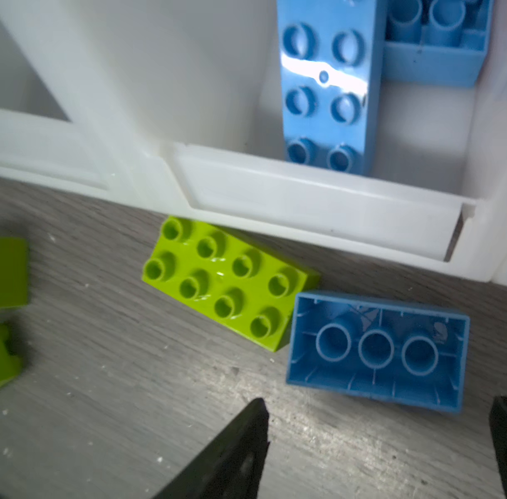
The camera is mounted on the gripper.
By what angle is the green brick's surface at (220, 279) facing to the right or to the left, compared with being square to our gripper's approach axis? Left by 4 deg.
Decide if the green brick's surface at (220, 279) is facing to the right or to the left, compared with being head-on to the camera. Left.
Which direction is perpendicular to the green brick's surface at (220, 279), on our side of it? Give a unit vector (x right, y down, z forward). x=-0.46, y=-0.07, z=-0.88
